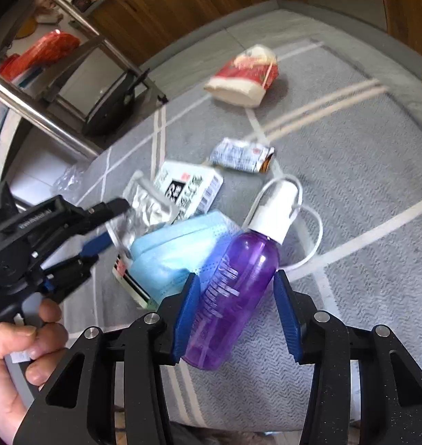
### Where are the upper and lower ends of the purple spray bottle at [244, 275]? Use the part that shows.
[288, 181] and [195, 366]

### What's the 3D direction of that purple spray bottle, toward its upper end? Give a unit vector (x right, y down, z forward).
[0.47, -0.87, 0.13]

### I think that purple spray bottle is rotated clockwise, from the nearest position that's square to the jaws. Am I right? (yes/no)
Yes

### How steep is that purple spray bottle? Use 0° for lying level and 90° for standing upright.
3°

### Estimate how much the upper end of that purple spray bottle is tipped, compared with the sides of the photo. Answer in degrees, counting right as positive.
27

